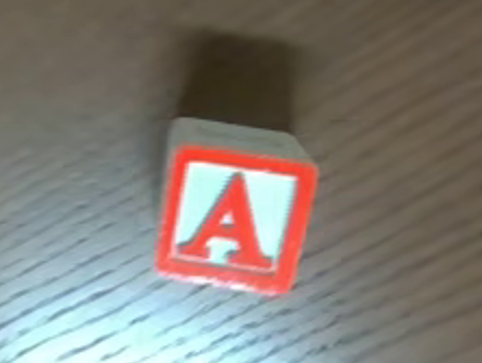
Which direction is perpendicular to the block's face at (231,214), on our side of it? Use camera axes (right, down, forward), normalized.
x=0.12, y=0.29, z=-0.95
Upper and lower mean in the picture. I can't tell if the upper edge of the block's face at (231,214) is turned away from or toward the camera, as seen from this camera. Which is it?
Toward
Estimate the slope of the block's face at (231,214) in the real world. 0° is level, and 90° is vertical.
2°
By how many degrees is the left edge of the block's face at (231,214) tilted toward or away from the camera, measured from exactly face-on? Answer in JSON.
{"direction": "toward", "degrees": 6}
